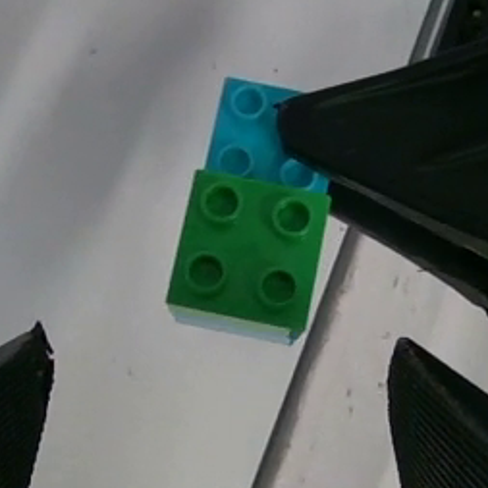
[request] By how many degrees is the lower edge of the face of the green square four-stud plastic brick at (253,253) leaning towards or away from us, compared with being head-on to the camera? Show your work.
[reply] Normal (right, down, forward): [-0.02, -0.19, -0.98]
Result: Towards by 10°
